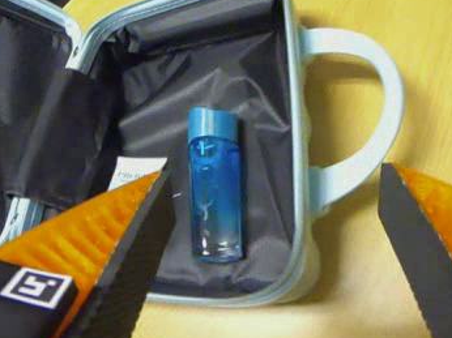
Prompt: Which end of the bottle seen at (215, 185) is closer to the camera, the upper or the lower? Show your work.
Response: Ends: upper (211, 107); lower (220, 262)
Axis, lower to upper (right, down, forward): x=-0.05, y=-0.94, z=0.35
Result: lower

